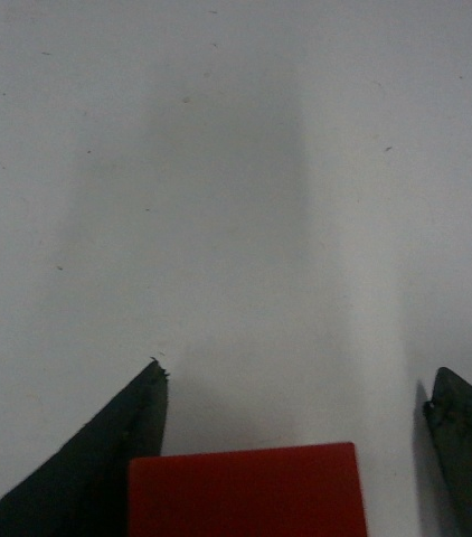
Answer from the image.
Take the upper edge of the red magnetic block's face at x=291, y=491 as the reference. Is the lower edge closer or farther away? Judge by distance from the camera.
Closer.
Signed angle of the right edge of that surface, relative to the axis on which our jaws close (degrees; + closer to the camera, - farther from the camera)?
0
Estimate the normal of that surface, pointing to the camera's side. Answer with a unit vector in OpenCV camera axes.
(-0.04, -0.64, -0.77)
